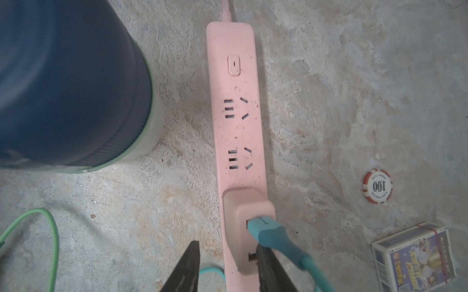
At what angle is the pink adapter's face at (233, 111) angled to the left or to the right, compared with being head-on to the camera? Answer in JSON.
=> {"direction": "right", "degrees": 11}
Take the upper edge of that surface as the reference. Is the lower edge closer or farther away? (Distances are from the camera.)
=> closer
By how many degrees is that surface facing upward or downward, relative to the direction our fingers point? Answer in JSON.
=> {"direction": "up", "degrees": 28}
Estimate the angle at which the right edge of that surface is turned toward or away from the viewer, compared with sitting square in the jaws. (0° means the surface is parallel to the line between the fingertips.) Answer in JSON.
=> {"direction": "away", "degrees": 9}
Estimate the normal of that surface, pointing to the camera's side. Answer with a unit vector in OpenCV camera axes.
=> (0.19, -0.08, -0.98)
